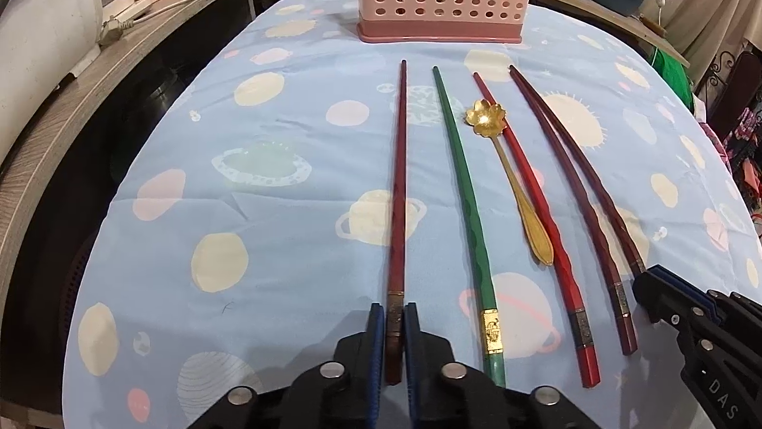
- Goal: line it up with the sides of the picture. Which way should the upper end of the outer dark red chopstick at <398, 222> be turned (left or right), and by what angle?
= Turn it 2° left.
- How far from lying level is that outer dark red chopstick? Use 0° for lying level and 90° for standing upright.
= 0°.
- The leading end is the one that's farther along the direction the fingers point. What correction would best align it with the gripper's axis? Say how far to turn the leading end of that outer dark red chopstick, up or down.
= Turn it 45° down.
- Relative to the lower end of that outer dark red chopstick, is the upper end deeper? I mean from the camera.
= Yes.
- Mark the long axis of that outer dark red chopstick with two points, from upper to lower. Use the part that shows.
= <403, 60> and <392, 385>
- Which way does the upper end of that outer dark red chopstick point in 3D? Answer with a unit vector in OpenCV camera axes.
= [0.06, -0.83, 0.55]
